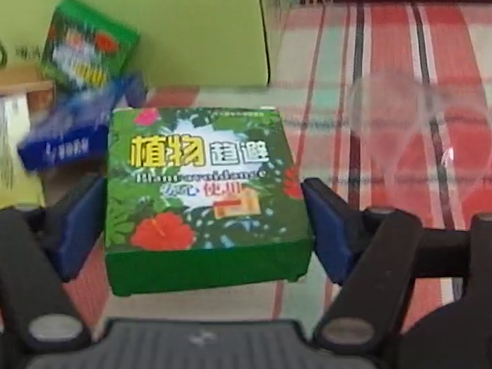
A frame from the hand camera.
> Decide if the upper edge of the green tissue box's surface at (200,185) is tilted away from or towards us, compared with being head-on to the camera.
away from us
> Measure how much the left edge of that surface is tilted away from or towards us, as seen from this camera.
towards us by 1 degree
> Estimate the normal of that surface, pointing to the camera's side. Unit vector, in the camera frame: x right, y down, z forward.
(0.07, -0.67, -0.74)
